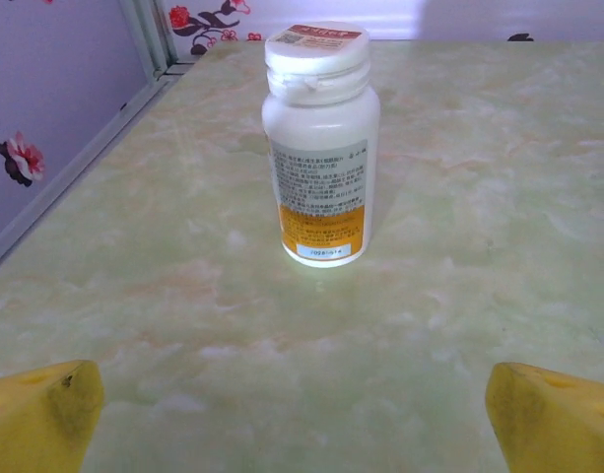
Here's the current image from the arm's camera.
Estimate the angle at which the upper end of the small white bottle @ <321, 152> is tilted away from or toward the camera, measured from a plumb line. 4° away
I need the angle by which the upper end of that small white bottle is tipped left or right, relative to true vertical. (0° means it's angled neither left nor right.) 1° left
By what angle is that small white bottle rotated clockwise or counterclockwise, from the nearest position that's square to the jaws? 6° counterclockwise
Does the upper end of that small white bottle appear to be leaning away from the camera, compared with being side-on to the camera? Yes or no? No
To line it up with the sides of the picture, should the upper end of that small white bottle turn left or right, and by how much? Turn it 3° right
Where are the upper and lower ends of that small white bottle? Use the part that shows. <314, 23> and <328, 267>
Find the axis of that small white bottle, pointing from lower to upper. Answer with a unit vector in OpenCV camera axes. (-0.08, -0.75, -0.66)
